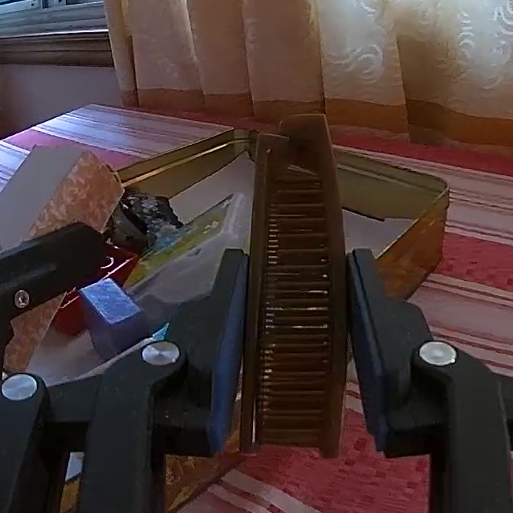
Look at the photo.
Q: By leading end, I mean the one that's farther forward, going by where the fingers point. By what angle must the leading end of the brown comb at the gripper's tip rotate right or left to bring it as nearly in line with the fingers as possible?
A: Turn it left by 1 degree
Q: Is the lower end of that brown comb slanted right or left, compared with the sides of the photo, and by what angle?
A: Left by 1 degree
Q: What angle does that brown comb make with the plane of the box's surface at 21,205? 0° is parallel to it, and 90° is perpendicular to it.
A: 5 degrees
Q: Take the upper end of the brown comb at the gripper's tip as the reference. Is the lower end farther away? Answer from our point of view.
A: No
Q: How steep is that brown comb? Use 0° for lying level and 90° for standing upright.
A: 30 degrees
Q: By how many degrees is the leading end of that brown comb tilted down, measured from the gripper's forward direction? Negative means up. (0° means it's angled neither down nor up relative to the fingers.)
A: -36
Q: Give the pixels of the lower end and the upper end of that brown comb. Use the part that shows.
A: 293,456 and 296,115
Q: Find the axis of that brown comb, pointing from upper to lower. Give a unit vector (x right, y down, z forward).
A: [-0.05, 0.91, -0.42]
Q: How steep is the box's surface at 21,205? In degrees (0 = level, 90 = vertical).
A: 31 degrees
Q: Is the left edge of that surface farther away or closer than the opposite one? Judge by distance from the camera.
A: Farther away
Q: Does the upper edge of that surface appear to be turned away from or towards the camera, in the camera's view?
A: Away
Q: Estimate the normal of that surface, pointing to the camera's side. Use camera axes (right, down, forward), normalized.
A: [-0.42, -0.47, -0.77]
